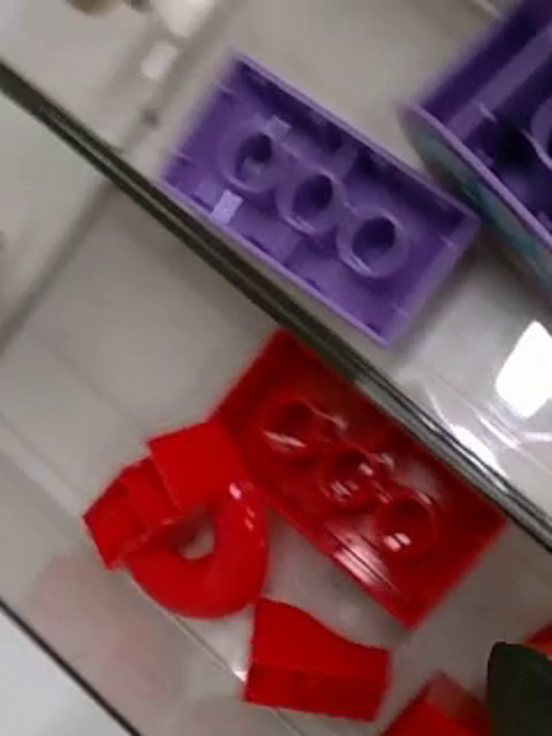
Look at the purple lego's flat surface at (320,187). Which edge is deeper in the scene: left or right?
Left.
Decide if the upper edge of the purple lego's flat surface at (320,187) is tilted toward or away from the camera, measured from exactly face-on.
Away.
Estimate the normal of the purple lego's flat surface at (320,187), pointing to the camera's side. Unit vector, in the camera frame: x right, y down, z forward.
[-0.26, -0.12, -0.96]
